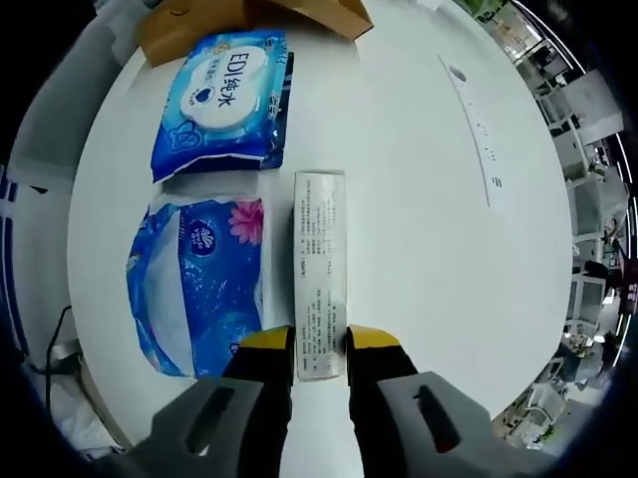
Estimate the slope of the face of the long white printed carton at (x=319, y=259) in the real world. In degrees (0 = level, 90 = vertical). 3°
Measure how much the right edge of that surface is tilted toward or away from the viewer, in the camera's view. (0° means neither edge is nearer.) away by 11°
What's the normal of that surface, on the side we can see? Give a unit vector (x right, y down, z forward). [0.19, -0.06, -0.98]
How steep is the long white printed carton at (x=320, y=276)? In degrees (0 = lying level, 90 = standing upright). 1°
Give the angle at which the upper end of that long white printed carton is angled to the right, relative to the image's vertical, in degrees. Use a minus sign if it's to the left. 1
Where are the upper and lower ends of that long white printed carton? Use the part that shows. (x=321, y=170) and (x=318, y=382)
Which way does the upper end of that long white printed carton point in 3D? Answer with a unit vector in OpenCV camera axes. [0.01, -1.00, 0.05]
